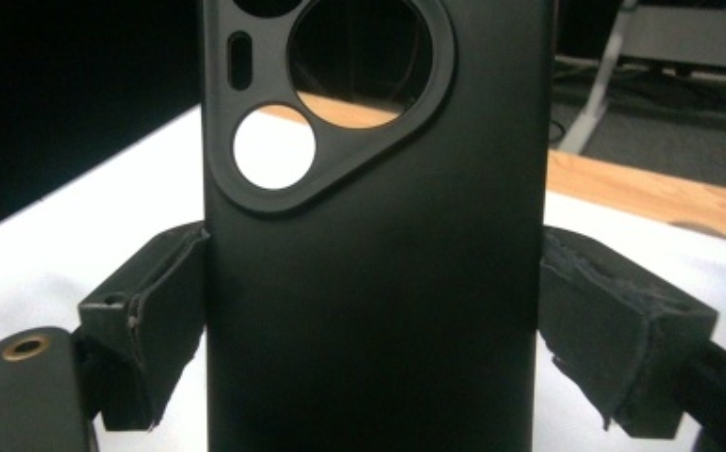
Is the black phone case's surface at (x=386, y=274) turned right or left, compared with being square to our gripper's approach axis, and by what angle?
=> left by 3 degrees
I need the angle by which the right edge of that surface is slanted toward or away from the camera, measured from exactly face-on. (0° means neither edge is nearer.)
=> away from the camera by 6 degrees
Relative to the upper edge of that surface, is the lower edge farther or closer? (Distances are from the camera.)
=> farther
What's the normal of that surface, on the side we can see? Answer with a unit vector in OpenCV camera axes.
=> x=0.04, y=0.12, z=-0.99
